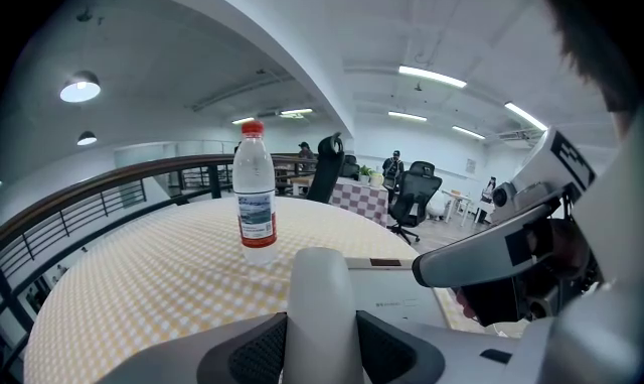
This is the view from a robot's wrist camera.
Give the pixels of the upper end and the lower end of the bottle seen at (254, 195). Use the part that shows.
(251, 121) and (263, 264)
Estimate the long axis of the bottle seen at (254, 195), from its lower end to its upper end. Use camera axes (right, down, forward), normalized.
(0.02, -1.00, -0.08)
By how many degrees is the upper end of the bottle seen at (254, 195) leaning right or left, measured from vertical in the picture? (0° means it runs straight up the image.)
Left by 5 degrees
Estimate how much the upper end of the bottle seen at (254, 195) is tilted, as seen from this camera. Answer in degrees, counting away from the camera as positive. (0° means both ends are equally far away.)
-7
